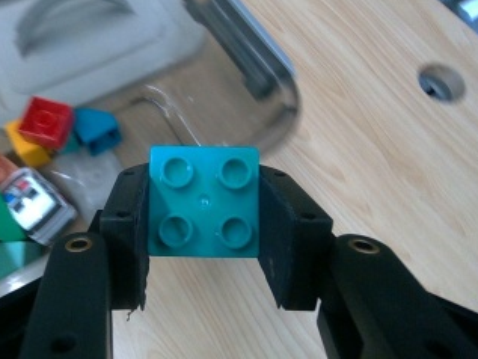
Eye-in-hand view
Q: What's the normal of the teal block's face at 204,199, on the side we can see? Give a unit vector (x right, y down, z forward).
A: [0.18, -0.07, -0.98]
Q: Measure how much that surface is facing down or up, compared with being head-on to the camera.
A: 1 degree up
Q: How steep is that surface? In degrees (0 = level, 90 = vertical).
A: 16 degrees
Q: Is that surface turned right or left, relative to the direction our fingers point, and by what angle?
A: 2 degrees left
